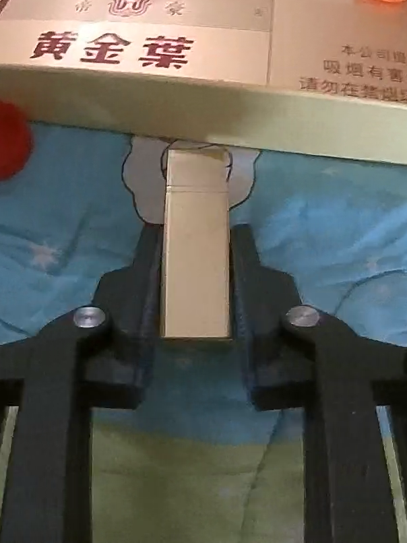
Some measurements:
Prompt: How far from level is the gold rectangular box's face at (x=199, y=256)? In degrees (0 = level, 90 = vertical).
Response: 3°

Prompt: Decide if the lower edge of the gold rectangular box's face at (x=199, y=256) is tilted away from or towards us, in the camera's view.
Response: towards

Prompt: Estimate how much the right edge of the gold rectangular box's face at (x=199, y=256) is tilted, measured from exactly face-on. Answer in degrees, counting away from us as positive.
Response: 1

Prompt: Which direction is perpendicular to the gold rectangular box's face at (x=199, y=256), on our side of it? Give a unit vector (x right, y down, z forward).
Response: x=0.02, y=-0.27, z=-0.96

